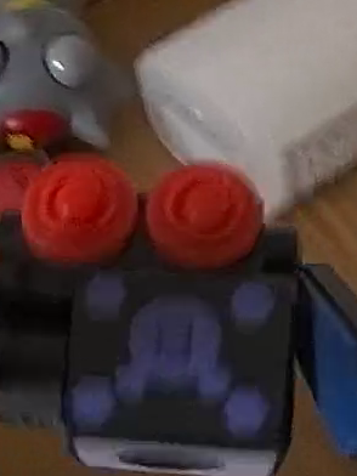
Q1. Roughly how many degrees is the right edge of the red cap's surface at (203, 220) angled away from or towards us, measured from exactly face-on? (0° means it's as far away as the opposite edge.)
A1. towards us by 2 degrees

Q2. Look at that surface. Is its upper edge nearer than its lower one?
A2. no

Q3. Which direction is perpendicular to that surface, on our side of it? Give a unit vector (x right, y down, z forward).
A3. [-0.06, -0.39, -0.92]

